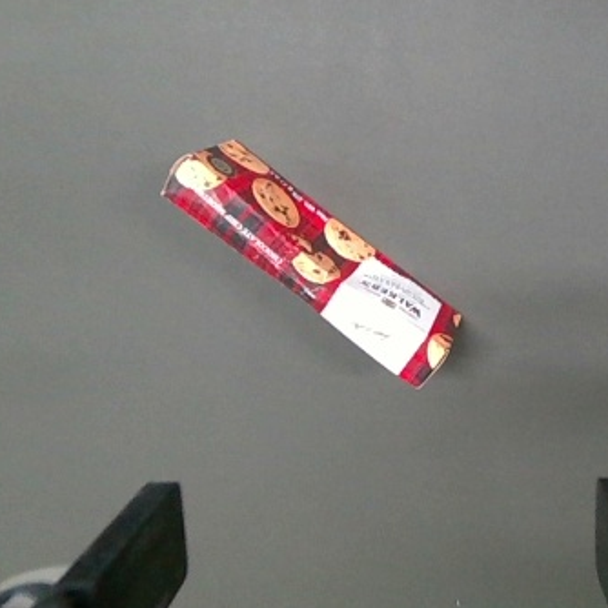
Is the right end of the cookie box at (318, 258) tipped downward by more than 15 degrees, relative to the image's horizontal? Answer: yes
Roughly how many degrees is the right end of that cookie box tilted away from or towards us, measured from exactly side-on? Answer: away by 1 degree
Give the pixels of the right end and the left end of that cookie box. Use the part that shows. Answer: (446, 357) and (183, 153)
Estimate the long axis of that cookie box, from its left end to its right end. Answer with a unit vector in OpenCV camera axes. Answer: [0.79, 0.61, 0.04]
